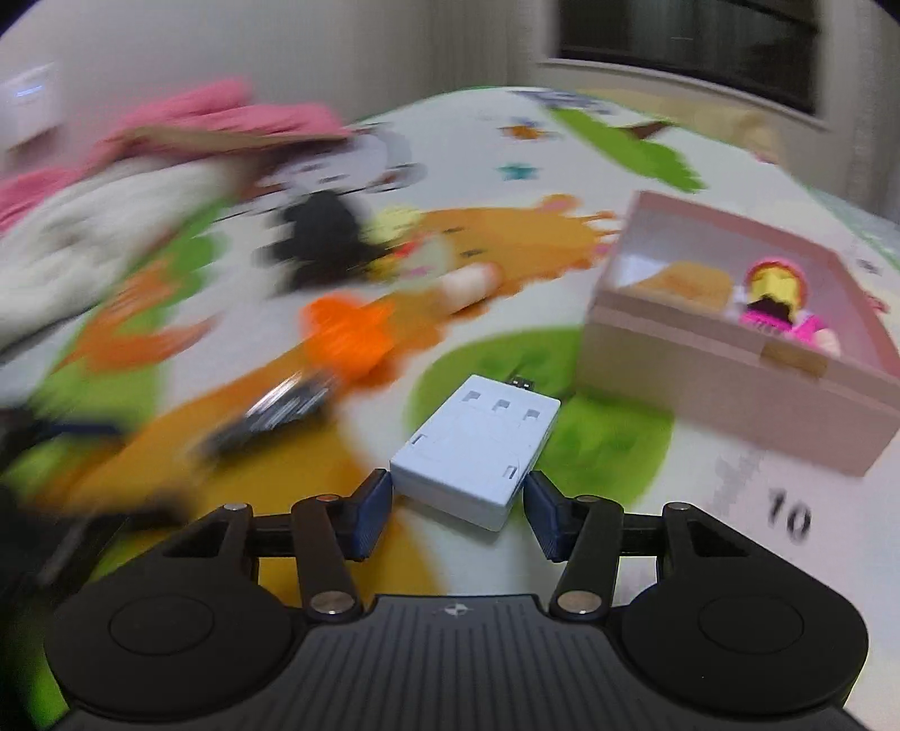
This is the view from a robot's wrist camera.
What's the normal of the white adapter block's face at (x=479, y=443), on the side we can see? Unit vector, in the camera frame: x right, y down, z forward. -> [-0.01, -0.82, -0.57]
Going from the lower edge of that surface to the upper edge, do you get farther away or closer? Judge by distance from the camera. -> farther away
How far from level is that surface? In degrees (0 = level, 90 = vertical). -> 6 degrees
